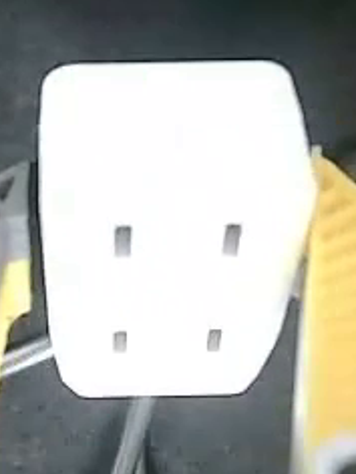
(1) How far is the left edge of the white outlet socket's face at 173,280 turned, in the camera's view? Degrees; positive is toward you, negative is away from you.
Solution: 5
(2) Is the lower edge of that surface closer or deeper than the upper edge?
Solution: Deeper
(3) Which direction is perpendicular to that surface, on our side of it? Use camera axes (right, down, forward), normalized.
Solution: x=0.06, y=0.78, z=-0.62
